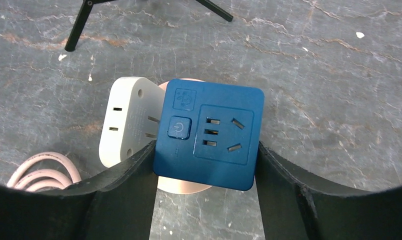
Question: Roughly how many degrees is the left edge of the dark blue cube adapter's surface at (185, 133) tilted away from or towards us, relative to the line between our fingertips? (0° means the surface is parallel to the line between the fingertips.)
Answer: Away by 6 degrees.

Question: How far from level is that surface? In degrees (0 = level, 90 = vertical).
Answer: 2 degrees.

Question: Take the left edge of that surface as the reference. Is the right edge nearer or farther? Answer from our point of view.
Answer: Nearer.

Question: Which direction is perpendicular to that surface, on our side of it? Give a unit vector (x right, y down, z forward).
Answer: [-0.15, -0.15, -0.98]

